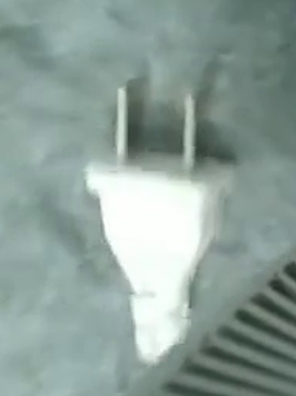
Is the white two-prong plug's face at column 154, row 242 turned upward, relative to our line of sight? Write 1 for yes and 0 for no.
0
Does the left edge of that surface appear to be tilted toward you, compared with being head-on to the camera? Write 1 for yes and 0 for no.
0
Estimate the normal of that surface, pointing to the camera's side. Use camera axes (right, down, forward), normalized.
(-0.46, 0.42, -0.78)
